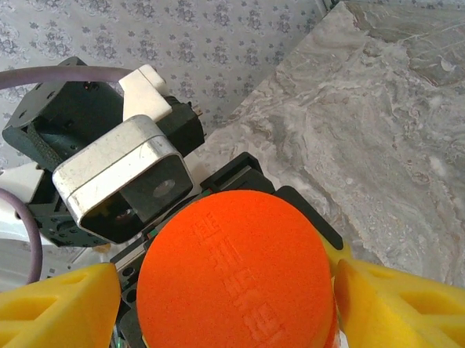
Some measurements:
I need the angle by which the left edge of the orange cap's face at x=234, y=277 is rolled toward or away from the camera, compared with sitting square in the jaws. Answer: away from the camera by 12 degrees
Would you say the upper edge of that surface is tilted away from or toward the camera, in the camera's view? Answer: away from the camera
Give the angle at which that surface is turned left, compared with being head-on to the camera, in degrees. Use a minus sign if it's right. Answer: 12
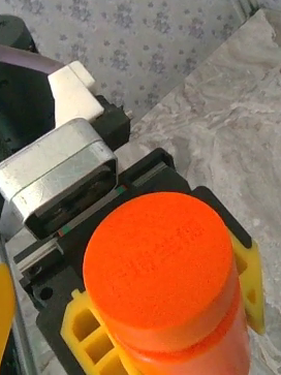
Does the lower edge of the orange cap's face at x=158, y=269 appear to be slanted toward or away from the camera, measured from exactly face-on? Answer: toward the camera
